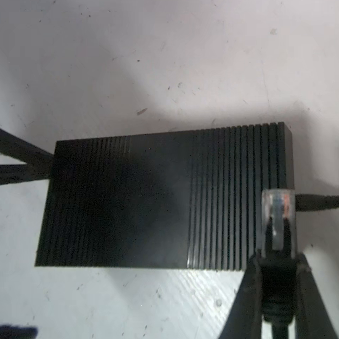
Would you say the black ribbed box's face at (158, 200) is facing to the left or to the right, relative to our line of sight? to the left
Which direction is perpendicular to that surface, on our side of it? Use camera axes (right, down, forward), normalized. [-0.56, -0.08, -0.82]
